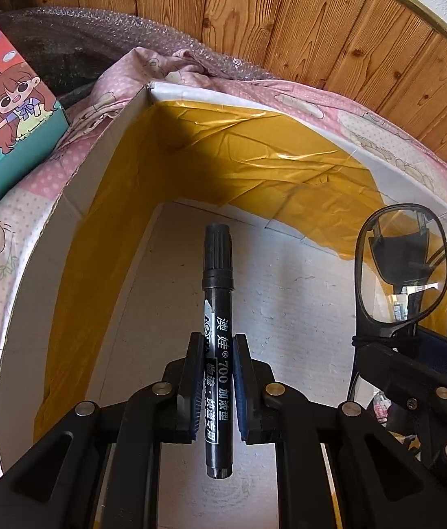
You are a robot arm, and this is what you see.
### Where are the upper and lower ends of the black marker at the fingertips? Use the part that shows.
[217, 224] and [219, 478]

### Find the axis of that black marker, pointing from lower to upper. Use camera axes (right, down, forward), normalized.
[-0.02, -0.96, 0.29]

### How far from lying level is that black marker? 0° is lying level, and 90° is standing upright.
1°

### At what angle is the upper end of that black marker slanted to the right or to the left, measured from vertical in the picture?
to the left by 1°

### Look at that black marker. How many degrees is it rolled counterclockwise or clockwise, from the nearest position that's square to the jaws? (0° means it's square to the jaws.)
counterclockwise by 1°

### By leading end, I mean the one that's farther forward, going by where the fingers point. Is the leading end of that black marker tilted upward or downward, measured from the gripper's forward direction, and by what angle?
upward by 61°

